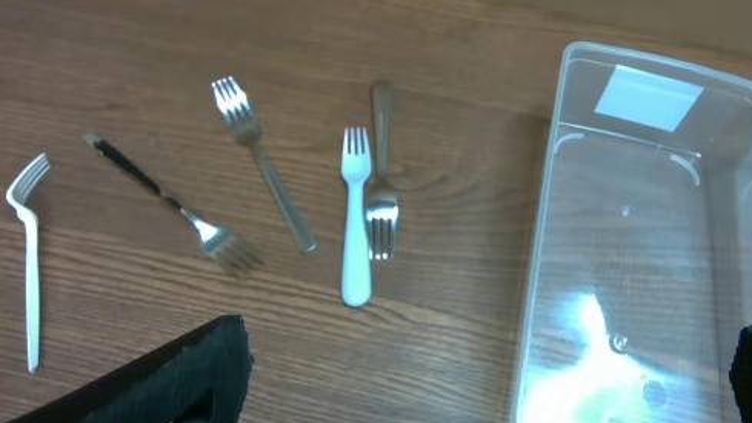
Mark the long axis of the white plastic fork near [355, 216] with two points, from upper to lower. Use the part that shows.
[355, 128] and [356, 306]
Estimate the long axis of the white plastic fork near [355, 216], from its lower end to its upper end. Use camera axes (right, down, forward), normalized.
[-0.03, -0.88, 0.47]
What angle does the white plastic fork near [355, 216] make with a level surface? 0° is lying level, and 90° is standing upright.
1 degree
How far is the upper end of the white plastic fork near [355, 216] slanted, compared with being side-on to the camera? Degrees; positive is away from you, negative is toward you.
28
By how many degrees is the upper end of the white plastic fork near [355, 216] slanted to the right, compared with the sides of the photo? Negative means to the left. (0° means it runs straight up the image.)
0
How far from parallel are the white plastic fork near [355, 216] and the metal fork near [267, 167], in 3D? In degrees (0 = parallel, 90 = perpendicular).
26 degrees
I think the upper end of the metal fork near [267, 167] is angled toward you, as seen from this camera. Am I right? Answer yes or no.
no
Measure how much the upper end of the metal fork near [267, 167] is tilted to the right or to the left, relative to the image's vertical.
28 degrees left
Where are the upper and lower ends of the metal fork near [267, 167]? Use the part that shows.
[220, 79] and [311, 250]
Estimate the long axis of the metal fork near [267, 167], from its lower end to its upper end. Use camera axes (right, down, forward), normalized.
[-0.48, -0.79, 0.39]
